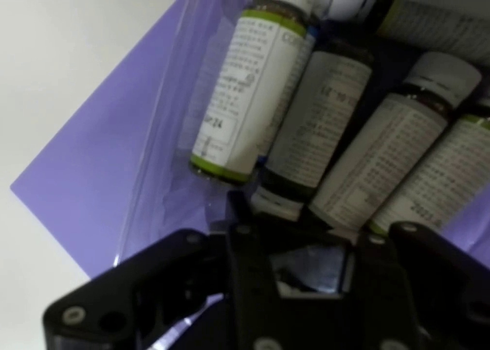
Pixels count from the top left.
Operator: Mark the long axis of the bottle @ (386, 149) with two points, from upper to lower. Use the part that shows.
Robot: (454, 56) and (328, 226)
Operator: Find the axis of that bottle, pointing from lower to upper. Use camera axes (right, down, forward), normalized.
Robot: x=0.54, y=-0.84, z=-0.10
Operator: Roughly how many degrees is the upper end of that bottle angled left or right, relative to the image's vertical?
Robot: Right by 37°
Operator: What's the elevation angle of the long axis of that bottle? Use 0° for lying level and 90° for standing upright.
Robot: 3°
